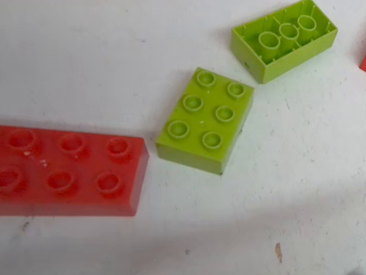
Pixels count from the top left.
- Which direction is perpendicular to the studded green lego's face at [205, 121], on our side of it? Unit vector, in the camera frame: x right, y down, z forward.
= (-0.07, -0.46, -0.89)
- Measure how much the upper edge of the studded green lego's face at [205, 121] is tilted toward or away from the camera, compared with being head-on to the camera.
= 29° away from the camera
